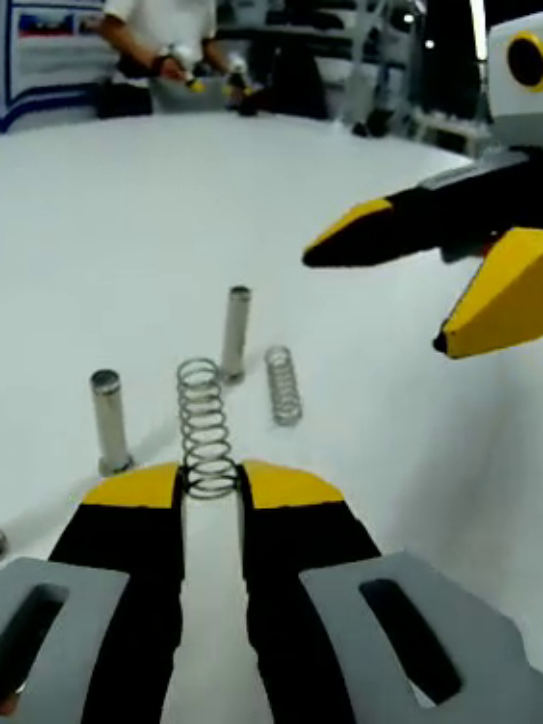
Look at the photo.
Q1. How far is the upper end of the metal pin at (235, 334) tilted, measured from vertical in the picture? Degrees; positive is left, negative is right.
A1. -6

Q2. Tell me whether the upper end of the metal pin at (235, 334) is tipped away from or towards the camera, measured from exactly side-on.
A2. towards the camera

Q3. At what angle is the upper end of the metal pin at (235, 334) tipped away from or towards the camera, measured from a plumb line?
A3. 0 degrees

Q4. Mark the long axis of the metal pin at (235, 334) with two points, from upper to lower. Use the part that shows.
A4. (240, 285) and (230, 382)

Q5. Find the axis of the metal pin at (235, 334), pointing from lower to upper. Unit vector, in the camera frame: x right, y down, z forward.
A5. x=0.13, y=-0.76, z=-0.64

